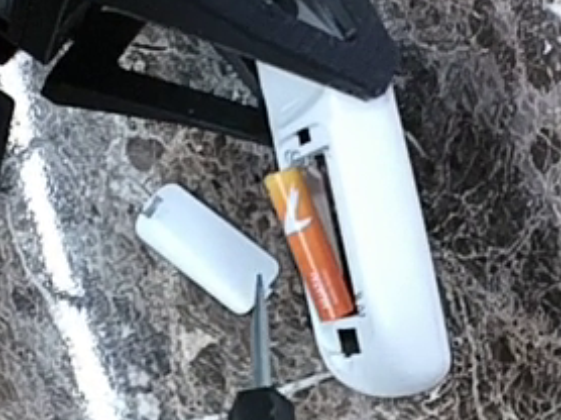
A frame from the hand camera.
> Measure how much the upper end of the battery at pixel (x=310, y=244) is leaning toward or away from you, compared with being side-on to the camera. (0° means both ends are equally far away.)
3° away
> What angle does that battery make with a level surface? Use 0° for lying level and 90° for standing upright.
2°
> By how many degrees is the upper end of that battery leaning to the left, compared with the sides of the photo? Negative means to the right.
22
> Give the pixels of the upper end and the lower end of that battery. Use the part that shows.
(x=280, y=171) and (x=339, y=318)
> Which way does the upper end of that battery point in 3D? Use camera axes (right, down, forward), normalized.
x=-0.37, y=-0.92, z=0.11
